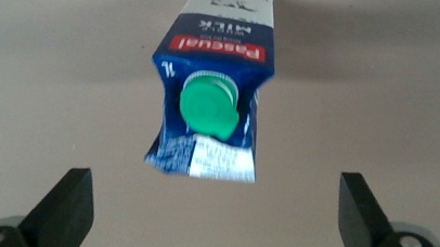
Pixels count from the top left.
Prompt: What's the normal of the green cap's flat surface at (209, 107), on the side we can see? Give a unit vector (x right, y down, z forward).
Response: x=-0.14, y=0.44, z=-0.89

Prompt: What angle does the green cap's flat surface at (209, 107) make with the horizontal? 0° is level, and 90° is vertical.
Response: 5 degrees.

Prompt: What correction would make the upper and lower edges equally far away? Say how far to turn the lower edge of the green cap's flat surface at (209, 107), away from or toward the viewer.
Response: Turn it toward the viewer by 24 degrees.

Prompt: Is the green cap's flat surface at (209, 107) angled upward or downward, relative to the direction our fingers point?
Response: Down.

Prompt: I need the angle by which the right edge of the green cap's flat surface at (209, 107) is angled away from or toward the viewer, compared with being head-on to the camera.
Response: Toward by 10 degrees.

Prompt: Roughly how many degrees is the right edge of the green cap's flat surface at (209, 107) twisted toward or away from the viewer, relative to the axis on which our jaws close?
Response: Toward by 5 degrees.

